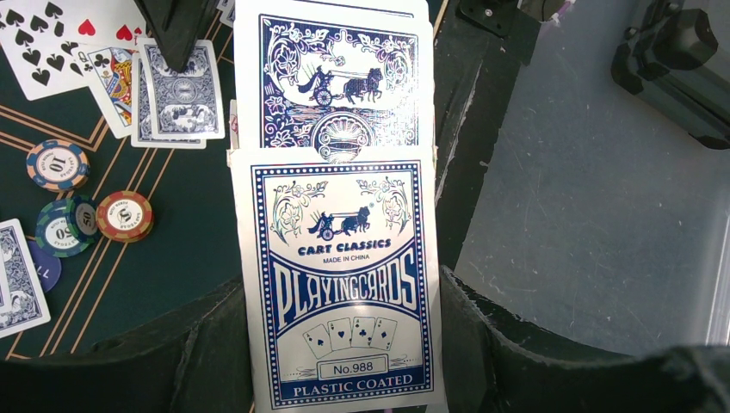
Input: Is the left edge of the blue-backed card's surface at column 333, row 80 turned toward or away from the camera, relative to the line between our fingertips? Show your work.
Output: Normal (right, down, forward): x=0.26, y=-0.03, z=-0.97
Line between the fingertips: x=1.00, y=0.01, z=0.00
Result: Toward.
